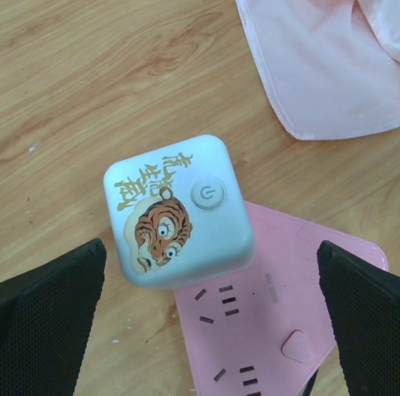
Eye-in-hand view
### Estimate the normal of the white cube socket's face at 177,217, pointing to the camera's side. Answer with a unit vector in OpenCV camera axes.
[-0.14, -0.25, -0.96]

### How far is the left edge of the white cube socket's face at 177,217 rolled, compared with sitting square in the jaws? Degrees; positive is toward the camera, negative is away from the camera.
-6

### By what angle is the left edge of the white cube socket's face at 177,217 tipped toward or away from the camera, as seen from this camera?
away from the camera by 12 degrees

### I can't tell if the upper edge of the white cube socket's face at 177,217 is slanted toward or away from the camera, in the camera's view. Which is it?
away from the camera

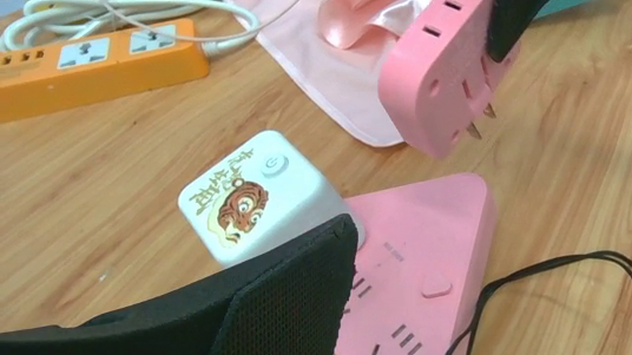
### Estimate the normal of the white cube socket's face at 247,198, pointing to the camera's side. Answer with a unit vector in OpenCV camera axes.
[-0.40, -0.56, -0.73]

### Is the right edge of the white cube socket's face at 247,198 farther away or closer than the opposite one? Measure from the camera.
closer

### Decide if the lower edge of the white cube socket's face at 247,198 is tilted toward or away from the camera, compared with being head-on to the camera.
toward the camera

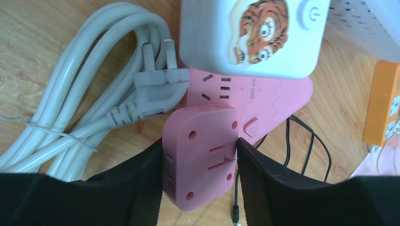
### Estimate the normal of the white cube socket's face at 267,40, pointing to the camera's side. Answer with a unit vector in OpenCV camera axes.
[0.32, 0.31, -0.90]

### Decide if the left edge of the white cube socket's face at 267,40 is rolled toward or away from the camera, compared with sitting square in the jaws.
toward the camera

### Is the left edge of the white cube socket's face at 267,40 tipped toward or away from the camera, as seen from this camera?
toward the camera

